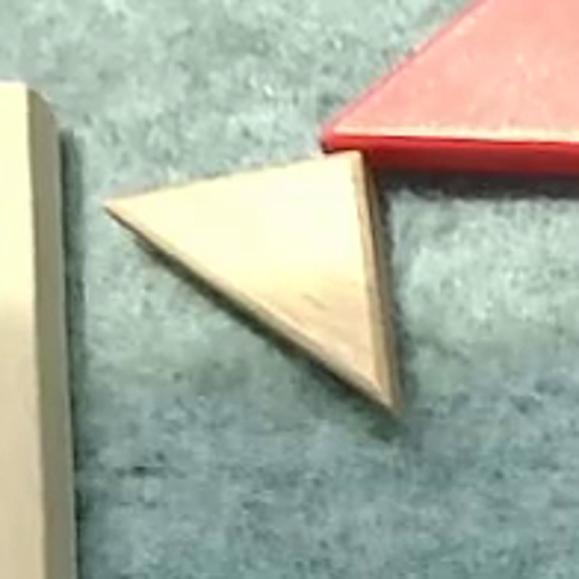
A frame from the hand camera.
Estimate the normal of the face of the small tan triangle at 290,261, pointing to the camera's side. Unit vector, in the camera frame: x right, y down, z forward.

(-0.33, -0.35, -0.88)

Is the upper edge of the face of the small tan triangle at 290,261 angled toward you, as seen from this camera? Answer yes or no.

no

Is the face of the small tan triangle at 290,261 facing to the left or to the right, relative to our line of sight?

to the left

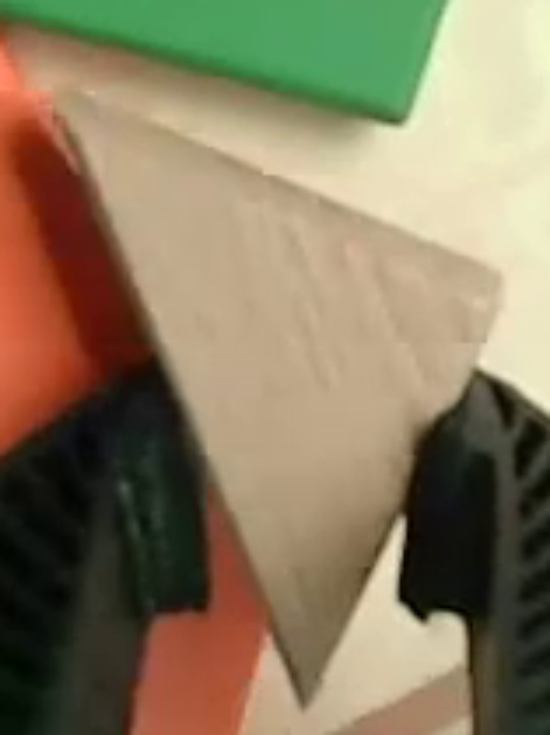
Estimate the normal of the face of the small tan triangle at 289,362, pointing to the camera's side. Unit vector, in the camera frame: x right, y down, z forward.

(0.13, 0.24, -0.96)

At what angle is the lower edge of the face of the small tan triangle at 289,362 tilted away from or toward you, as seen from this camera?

away from me by 14°

